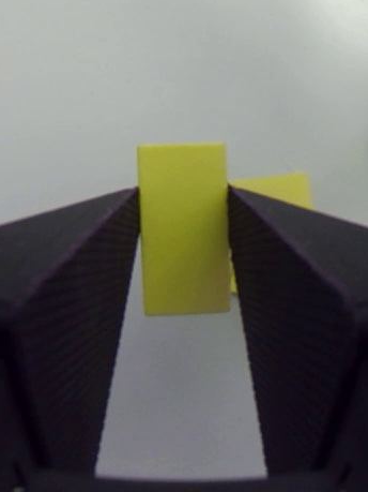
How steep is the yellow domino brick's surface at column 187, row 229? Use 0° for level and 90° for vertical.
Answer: 12 degrees.
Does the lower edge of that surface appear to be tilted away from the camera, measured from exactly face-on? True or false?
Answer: True.
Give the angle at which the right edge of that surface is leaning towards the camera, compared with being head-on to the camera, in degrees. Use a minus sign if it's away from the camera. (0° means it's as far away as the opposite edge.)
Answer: -5
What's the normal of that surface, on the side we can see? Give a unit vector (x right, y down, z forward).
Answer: (0.08, 0.21, -0.97)
